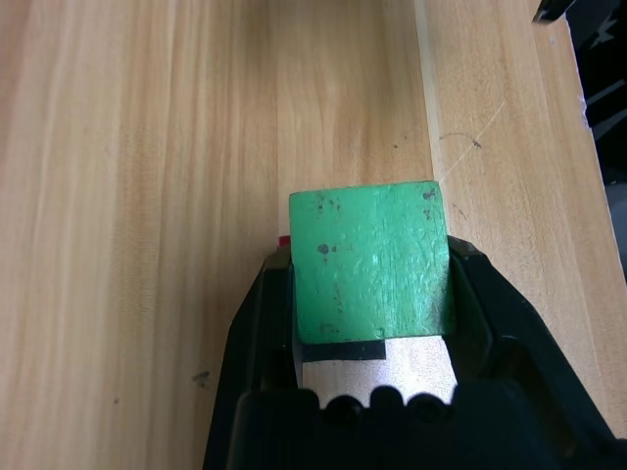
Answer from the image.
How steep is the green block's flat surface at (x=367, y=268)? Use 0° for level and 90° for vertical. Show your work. Normal (right, down, forward): [-0.10, -0.16, -0.98]
Up: [0.04, -0.24, -0.97]
Result: 9°.
